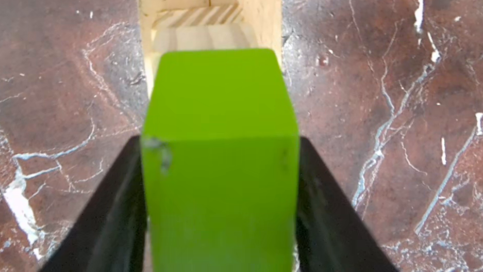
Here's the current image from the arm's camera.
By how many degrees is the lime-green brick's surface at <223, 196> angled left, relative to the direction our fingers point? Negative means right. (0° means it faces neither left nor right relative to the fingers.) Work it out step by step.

Normal (right, down, forward): x=0.06, y=0.64, z=-0.77
Fingers: x=-0.05, y=-0.78, z=0.62
Result: 0

